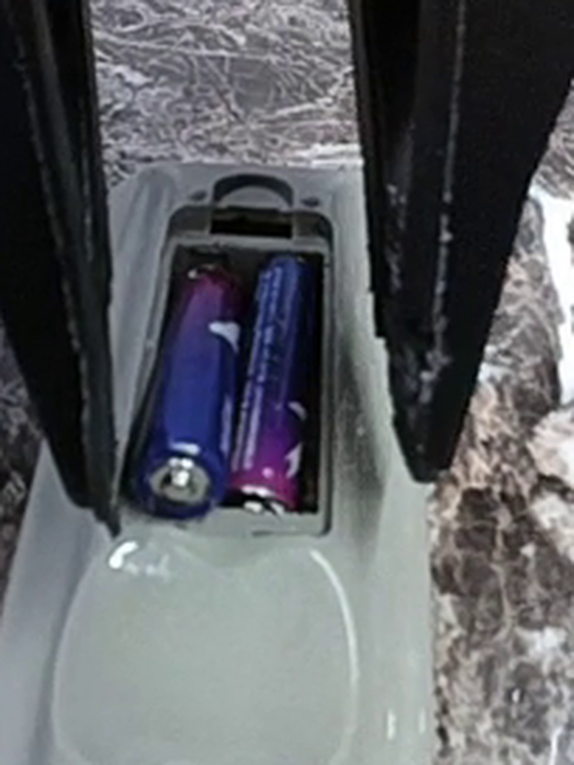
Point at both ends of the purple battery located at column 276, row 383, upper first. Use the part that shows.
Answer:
column 288, row 258 and column 262, row 509
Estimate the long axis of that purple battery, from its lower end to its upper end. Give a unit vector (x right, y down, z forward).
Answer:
[0.07, -0.76, 0.65]
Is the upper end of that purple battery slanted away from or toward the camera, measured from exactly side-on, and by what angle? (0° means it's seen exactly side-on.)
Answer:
41 degrees away.
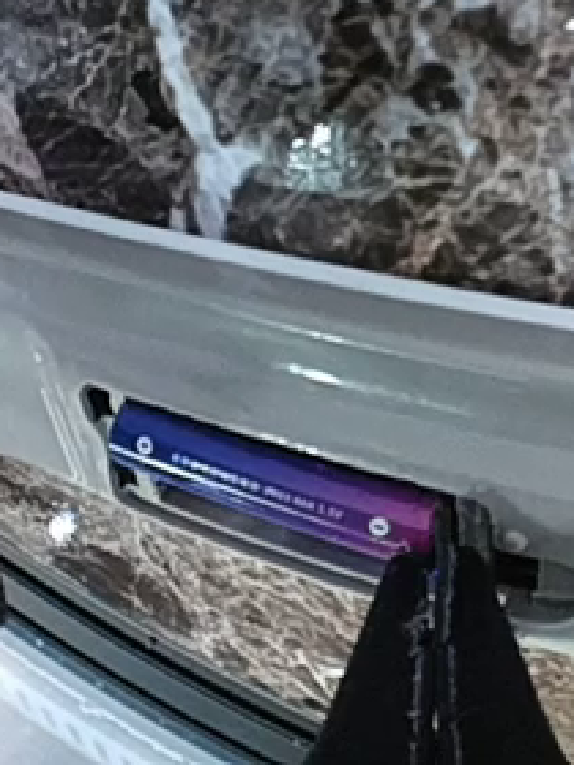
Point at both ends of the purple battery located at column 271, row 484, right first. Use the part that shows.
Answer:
column 434, row 534 and column 111, row 427
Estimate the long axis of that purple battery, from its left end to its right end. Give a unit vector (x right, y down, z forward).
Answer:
[0.89, 0.26, -0.37]
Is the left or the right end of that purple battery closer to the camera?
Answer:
Right.
